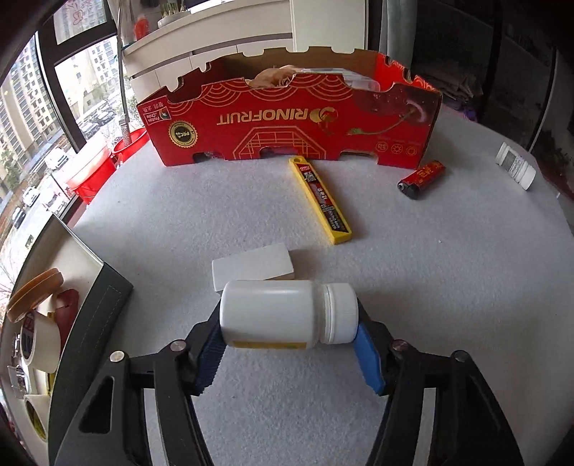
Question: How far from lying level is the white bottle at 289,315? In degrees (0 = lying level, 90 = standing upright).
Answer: 7°.

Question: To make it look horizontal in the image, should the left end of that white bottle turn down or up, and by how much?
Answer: 0°.

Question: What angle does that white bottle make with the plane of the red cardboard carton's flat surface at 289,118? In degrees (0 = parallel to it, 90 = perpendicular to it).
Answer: 8°.

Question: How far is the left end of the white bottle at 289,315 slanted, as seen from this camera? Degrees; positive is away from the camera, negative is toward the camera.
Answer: -3

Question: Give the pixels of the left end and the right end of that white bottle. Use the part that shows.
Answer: 220,313 and 358,312

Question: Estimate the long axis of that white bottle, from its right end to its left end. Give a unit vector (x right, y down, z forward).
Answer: (-1.00, -0.01, -0.04)

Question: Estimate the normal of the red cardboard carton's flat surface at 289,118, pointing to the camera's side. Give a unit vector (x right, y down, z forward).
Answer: (-0.12, 0.82, -0.55)

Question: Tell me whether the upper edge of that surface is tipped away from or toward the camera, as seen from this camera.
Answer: Toward the camera.

